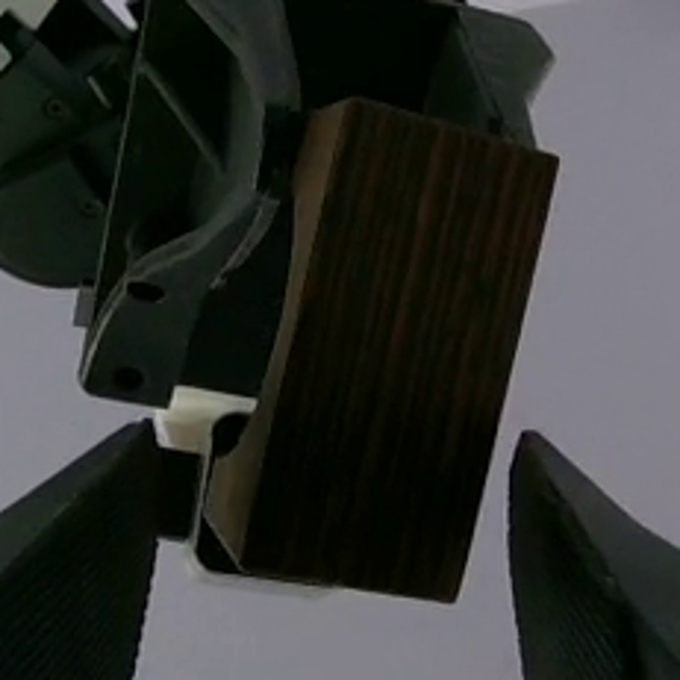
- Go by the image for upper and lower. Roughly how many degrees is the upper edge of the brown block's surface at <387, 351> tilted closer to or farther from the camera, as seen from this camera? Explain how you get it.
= Normal (right, down, forward): (0.17, 0.09, -0.98)
Result: 6 degrees closer
